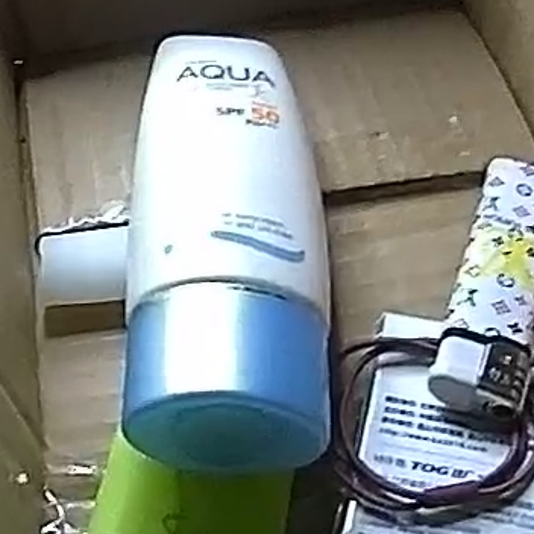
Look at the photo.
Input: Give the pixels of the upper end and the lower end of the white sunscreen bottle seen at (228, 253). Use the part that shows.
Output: (212, 34) and (230, 472)
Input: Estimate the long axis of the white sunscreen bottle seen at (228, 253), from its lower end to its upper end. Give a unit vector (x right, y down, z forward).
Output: (-0.05, -0.71, 0.70)
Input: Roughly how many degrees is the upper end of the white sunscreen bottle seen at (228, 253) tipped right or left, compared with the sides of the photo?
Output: left by 2 degrees
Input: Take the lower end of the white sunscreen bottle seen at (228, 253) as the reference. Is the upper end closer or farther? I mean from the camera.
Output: farther
